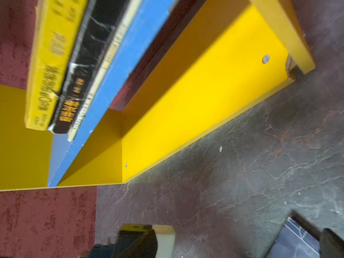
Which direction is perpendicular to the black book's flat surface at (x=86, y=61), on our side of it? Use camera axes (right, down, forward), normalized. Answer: x=0.01, y=0.88, z=-0.47
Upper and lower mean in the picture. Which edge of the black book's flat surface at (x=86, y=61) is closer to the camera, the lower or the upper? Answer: upper
